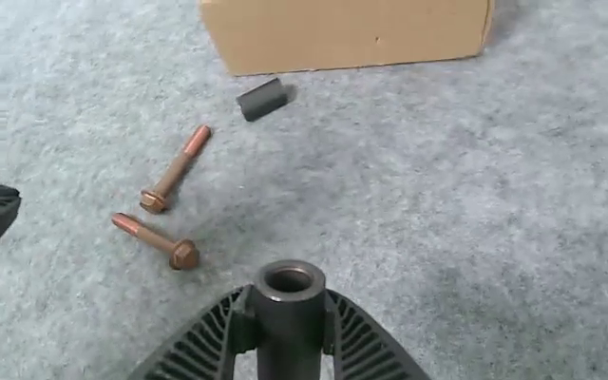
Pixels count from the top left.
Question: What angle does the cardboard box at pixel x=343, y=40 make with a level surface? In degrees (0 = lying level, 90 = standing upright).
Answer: 4 degrees

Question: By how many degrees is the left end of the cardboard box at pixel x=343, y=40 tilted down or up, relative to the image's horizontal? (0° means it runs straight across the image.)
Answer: 2 degrees down

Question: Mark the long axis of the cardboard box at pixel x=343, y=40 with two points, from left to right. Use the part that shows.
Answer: x=203, y=44 and x=489, y=36

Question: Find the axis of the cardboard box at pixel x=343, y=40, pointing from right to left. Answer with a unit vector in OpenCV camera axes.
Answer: (-0.98, -0.03, 0.20)

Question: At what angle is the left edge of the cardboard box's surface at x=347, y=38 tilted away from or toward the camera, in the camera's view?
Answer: 6 degrees away

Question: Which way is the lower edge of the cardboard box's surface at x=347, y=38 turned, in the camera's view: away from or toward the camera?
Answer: Away

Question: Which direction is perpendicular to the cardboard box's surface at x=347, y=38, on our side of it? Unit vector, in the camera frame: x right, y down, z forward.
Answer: (-0.13, 0.87, -0.47)

